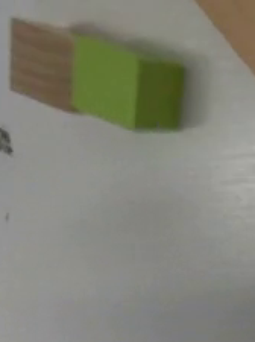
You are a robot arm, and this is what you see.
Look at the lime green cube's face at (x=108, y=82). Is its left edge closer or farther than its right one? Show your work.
Normal (right, down, forward): x=-0.61, y=0.12, z=-0.78
Result: Farther.
